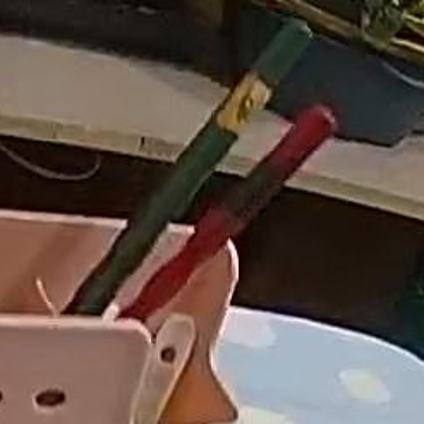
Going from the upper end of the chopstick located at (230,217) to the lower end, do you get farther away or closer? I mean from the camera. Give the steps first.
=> Ends: lower (129,323); upper (331,112)
Axis, upper to lower (right, down, forward): (-0.68, 0.72, 0.16)
Result: farther away
